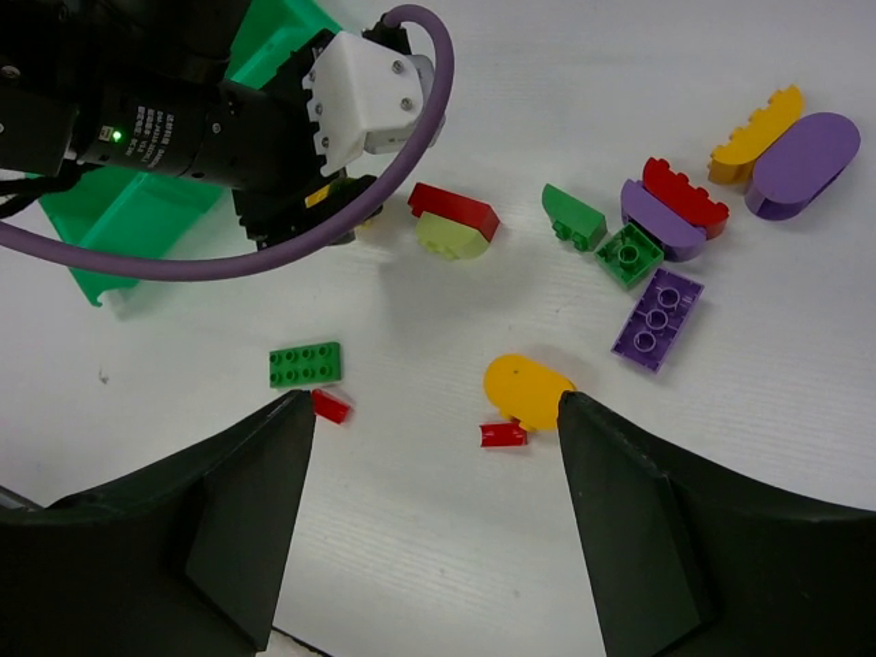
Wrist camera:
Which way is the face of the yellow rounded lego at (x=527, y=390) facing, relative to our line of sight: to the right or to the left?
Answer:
to the left
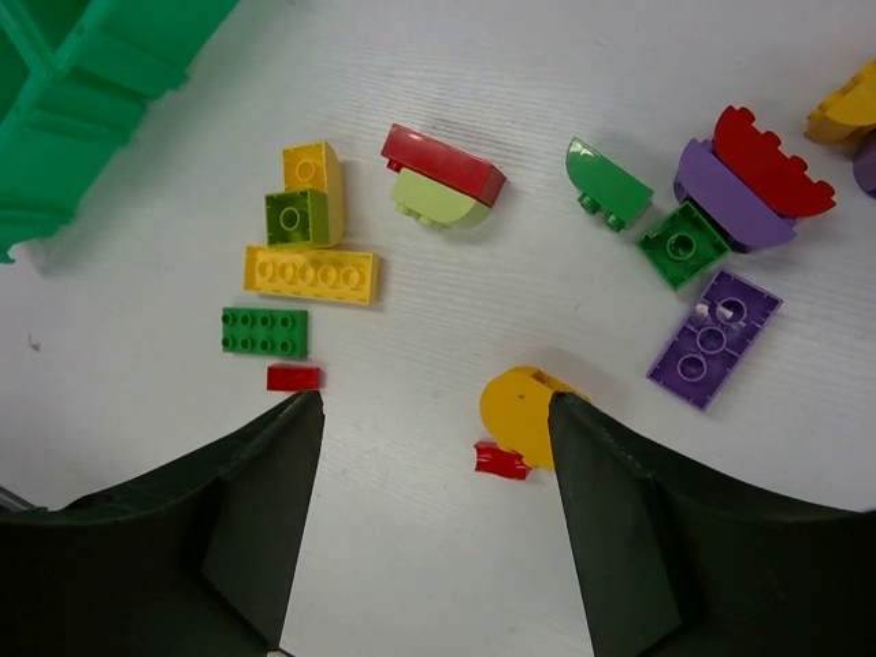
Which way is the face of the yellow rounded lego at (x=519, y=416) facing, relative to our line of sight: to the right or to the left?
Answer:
to the left
